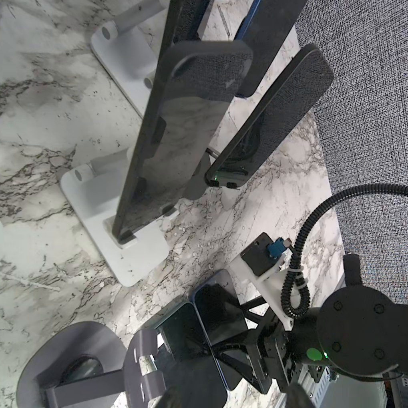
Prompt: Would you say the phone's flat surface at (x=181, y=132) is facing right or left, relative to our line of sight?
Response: Right.

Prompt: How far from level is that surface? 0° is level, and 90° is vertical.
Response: 61 degrees.

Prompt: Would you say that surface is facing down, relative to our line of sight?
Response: Yes.

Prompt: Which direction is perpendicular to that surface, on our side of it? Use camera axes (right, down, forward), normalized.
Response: x=0.68, y=0.71, z=-0.20

